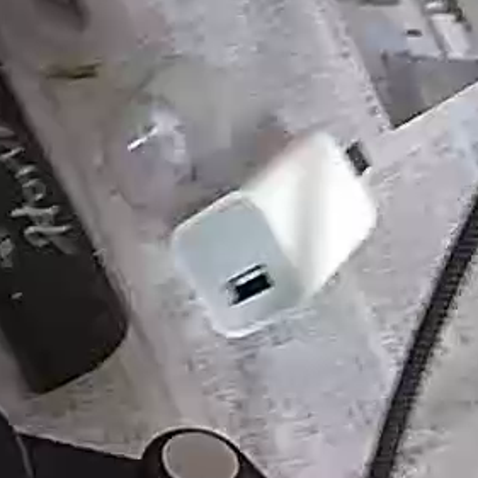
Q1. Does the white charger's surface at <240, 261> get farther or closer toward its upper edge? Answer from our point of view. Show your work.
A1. Normal (right, down, forward): x=-0.57, y=0.43, z=-0.70
Result: Closer

